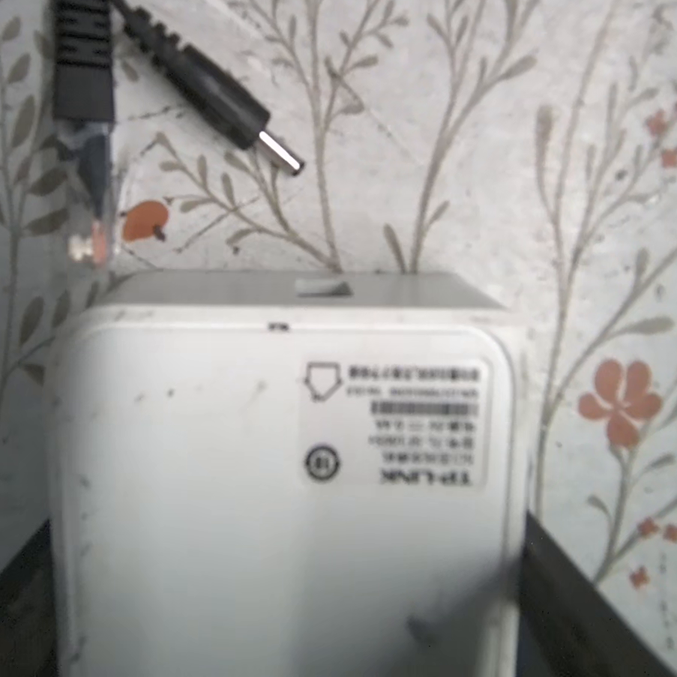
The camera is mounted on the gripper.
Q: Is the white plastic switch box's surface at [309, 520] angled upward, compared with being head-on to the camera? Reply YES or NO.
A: NO
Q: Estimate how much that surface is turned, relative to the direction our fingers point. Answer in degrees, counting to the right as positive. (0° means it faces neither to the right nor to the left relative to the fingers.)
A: -1
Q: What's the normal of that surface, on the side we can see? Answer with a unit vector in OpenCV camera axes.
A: x=0.10, y=0.34, z=-0.94
